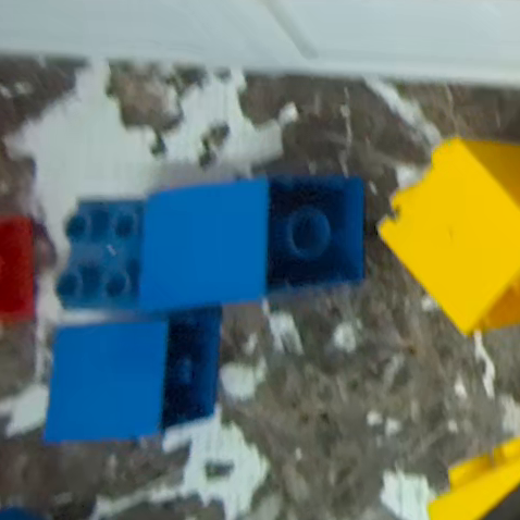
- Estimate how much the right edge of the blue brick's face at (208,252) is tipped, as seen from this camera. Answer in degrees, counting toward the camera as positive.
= 50
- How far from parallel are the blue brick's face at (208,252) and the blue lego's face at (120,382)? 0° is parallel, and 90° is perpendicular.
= 1°
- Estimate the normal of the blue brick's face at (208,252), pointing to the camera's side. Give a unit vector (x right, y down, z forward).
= x=-0.74, y=0.02, z=-0.67
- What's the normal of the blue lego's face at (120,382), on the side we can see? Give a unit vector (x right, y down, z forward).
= x=-0.74, y=0.04, z=-0.67
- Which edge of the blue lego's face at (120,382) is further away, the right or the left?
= the left edge
